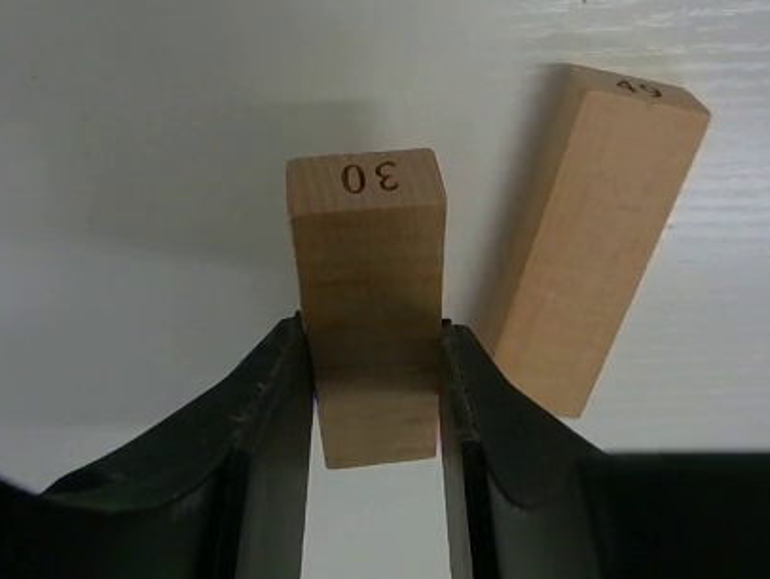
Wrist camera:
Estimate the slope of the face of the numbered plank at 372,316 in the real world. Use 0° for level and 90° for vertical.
11 degrees
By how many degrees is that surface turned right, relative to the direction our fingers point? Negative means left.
3
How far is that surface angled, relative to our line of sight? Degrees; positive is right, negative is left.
1
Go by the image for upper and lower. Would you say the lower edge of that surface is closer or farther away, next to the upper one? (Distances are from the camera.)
Farther away
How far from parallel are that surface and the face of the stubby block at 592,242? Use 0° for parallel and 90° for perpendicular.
12 degrees
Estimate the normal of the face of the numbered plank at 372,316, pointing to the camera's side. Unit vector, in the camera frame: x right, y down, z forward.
[0.03, 0.70, -0.71]
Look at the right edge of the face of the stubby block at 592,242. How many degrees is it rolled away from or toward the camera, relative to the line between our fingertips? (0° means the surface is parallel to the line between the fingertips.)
Toward the camera by 2 degrees
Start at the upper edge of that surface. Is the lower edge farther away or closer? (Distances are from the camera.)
Farther away
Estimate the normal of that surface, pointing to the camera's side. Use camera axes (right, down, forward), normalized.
[-0.05, 0.55, -0.83]
